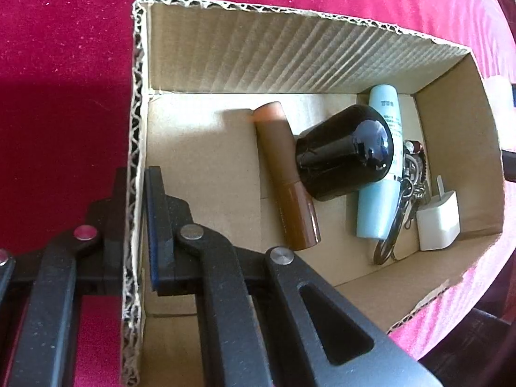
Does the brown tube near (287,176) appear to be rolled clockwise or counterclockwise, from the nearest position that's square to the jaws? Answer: counterclockwise
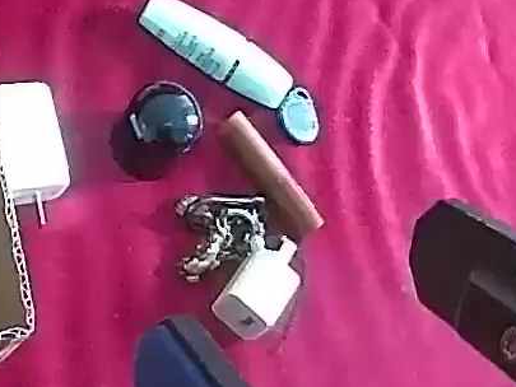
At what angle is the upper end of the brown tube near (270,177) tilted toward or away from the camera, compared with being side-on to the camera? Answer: away from the camera by 3 degrees
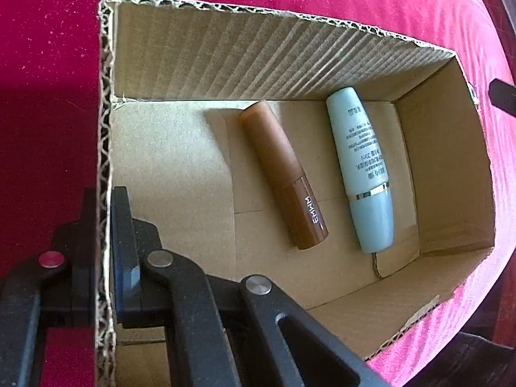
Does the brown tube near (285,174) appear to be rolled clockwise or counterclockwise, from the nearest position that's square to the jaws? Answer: counterclockwise
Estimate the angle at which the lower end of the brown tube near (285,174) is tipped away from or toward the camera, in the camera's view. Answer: away from the camera by 4 degrees
